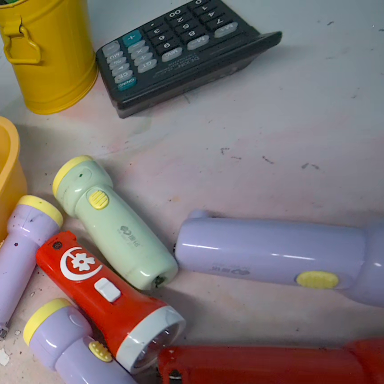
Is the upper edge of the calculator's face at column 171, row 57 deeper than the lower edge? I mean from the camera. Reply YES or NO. YES
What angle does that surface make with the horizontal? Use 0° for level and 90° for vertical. 5 degrees
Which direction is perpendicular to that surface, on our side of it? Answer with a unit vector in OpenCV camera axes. x=0.01, y=-0.67, z=-0.74
